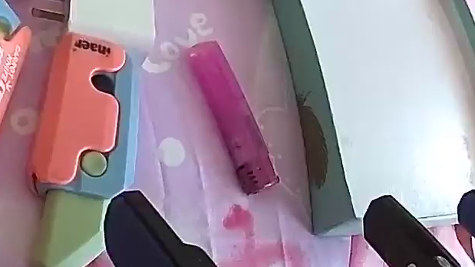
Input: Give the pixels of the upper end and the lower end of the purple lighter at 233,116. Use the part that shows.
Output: 197,43 and 263,190
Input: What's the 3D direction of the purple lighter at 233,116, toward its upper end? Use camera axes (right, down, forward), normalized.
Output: (-0.44, -0.87, 0.21)
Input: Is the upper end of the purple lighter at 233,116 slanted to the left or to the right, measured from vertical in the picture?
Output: To the left
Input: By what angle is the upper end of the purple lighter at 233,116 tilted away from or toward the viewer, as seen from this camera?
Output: 14° away from the viewer
